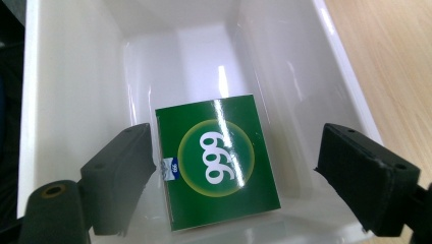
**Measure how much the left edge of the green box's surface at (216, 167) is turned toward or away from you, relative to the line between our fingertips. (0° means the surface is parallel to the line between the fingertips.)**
1 deg toward me

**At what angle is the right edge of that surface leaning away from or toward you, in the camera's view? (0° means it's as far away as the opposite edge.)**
1 deg away from me

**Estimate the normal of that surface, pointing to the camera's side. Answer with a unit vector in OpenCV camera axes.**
[0.02, -0.27, -0.96]

